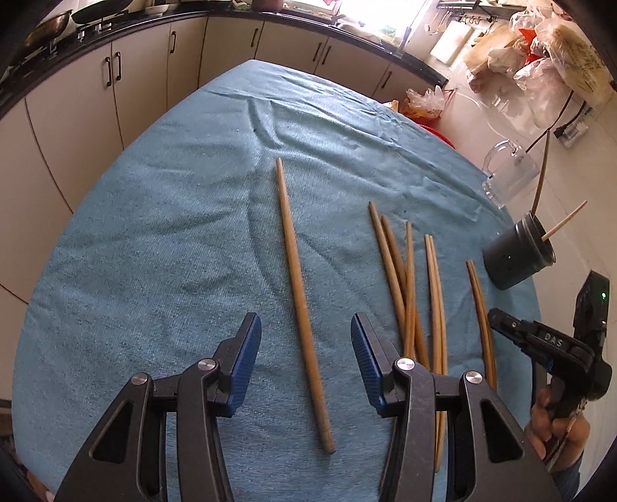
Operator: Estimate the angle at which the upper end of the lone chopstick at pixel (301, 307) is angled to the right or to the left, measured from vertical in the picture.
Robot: 10 degrees left
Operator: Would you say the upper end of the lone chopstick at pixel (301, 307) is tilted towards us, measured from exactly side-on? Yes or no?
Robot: no
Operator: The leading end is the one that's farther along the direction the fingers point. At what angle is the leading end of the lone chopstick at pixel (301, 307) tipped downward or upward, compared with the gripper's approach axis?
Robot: 50 degrees up
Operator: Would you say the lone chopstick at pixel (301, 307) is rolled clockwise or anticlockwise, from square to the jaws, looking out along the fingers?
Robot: anticlockwise
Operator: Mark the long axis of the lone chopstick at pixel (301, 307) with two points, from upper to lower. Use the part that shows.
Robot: (277, 158) and (328, 454)
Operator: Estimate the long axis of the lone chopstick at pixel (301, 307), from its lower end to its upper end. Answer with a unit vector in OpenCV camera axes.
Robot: [-0.17, -0.89, 0.43]
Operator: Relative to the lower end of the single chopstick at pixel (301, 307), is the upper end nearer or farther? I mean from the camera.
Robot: farther
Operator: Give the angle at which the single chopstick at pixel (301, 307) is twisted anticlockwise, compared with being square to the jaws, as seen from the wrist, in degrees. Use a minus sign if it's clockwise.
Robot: 13
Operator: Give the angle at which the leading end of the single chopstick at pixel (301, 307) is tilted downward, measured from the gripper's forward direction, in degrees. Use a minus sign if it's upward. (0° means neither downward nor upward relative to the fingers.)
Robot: -50
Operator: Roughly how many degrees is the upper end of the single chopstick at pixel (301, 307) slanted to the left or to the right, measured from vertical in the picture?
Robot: 10 degrees left
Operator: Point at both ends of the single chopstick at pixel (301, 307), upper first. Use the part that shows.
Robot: (277, 158) and (328, 454)
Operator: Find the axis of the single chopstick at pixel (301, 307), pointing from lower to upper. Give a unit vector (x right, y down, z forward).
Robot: [-0.17, -0.89, 0.43]
